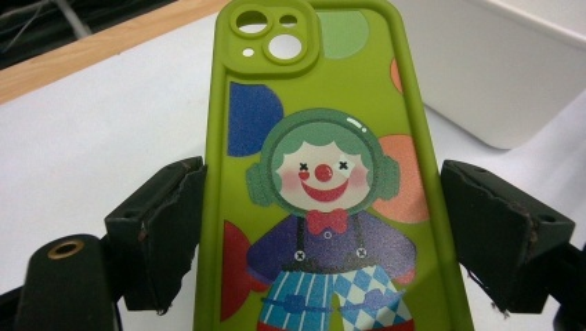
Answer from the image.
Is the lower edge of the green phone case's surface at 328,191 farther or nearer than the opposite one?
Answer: nearer
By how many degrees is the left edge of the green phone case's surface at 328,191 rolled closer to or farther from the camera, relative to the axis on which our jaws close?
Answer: 1 degree closer
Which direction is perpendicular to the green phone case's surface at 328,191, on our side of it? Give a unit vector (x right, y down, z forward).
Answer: [0.01, -0.35, -0.94]
